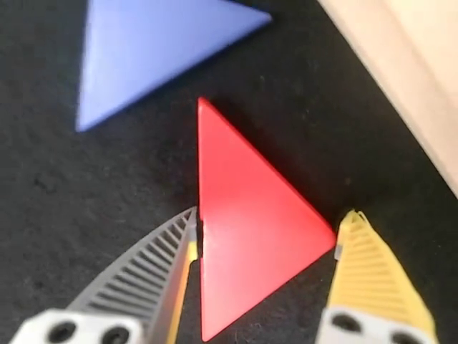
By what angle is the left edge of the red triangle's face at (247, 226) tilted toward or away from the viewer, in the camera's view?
0°
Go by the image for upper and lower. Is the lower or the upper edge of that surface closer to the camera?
upper
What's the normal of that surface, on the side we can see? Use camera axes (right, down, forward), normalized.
x=-0.04, y=0.33, z=-0.94
